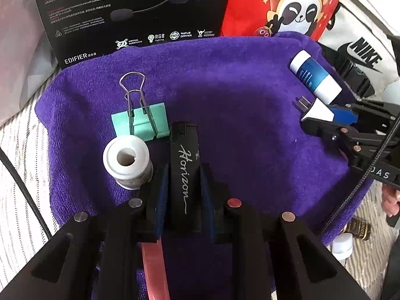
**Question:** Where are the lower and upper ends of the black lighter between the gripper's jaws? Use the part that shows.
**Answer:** [184, 231] and [184, 122]

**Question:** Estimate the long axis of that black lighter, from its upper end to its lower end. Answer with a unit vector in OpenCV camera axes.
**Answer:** x=0.04, y=0.94, z=-0.33

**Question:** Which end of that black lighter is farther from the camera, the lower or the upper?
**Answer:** The upper end

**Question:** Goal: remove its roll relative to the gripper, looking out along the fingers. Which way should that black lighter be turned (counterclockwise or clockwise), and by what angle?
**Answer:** 0°

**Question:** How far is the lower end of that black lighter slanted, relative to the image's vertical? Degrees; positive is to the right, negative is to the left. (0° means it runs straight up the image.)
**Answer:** 0

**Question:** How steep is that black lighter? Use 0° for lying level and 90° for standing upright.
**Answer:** 3°

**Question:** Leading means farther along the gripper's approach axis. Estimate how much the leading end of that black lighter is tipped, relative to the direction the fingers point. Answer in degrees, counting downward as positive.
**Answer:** -46

